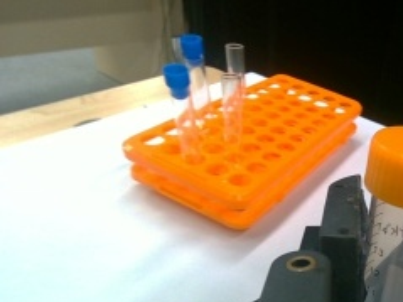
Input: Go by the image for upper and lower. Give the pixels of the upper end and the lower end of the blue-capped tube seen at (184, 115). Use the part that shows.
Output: (175, 64) and (193, 163)
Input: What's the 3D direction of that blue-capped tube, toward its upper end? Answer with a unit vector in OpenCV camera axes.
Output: [-0.09, -0.74, -0.67]
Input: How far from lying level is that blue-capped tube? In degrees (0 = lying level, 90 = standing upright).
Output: 80°
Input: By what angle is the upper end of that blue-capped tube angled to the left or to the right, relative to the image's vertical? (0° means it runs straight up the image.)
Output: 10° left
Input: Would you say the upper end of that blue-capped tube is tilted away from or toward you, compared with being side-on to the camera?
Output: Toward
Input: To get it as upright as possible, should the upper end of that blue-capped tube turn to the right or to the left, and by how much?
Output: Turn it 3° right
